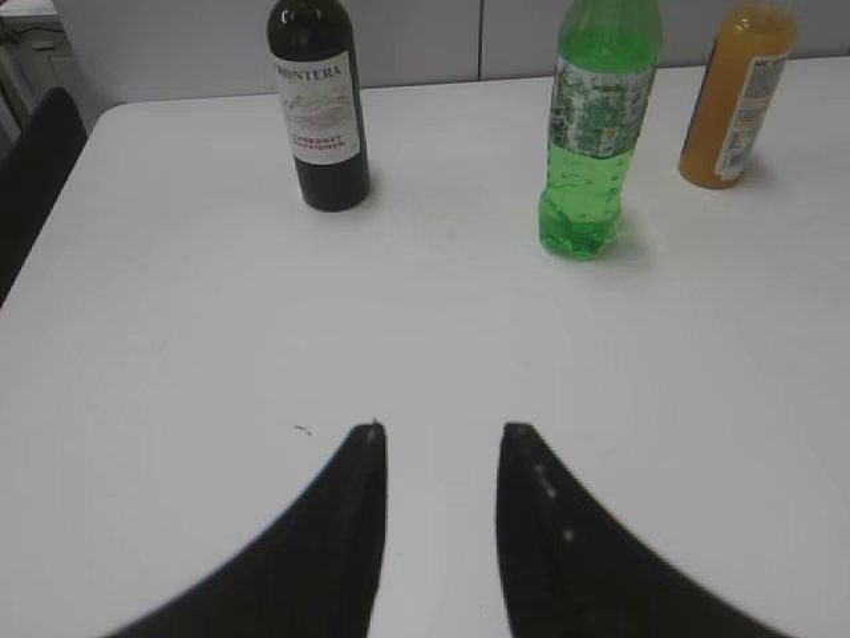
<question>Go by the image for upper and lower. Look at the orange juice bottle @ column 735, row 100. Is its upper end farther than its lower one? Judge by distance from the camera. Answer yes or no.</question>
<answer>No.</answer>
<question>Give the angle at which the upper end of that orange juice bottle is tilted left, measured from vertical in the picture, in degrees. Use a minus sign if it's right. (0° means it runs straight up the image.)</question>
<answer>-19</answer>
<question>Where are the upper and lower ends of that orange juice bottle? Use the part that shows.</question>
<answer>column 768, row 4 and column 704, row 188</answer>
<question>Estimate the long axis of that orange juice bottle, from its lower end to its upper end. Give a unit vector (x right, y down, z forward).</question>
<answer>x=-0.05, y=-0.64, z=-0.77</answer>
